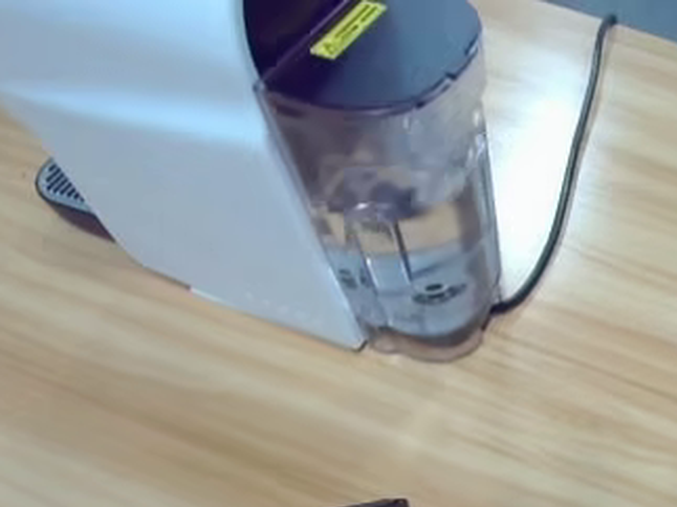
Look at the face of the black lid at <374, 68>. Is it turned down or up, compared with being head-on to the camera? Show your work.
Normal (right, down, forward): [-0.27, -0.69, -0.67]
Result: Up
